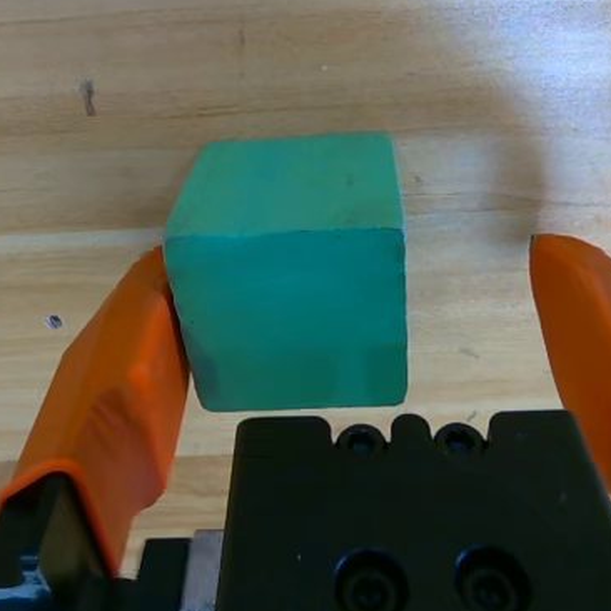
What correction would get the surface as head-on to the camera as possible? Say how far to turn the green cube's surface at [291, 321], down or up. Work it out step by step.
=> Normal (right, down, forward): x=-0.06, y=0.58, z=-0.81
Result: Turn it 37° up
